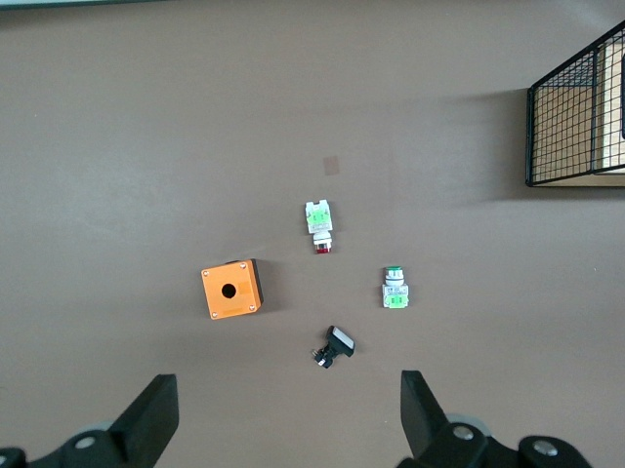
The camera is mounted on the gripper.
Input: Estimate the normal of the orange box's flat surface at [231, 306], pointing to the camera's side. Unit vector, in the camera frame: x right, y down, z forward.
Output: (-0.04, 0.03, -1.00)
